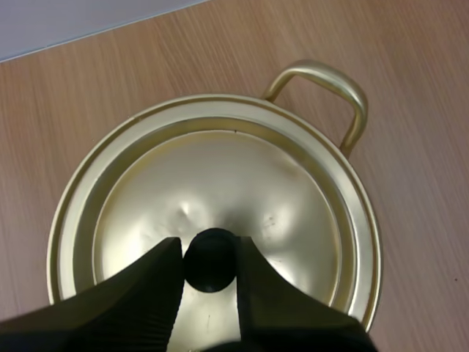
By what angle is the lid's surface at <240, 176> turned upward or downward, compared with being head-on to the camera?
up by 5 degrees
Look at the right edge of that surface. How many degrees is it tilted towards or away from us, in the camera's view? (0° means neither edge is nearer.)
towards by 3 degrees
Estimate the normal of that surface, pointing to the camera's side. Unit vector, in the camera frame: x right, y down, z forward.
[-0.07, -0.08, -0.99]
